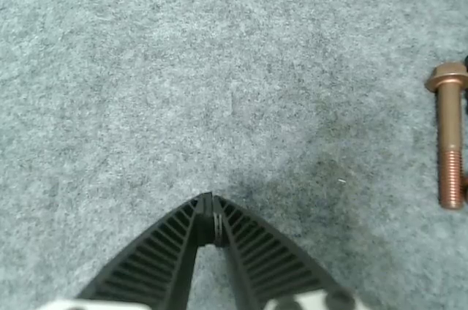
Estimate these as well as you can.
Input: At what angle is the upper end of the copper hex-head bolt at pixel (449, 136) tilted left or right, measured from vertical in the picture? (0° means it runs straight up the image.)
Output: 0 deg
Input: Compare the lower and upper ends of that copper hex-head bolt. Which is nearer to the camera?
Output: Lower
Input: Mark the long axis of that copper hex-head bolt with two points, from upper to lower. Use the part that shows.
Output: (448, 62) and (449, 208)
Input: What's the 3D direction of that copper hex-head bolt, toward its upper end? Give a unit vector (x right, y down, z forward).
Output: x=0.20, y=-0.94, z=0.29
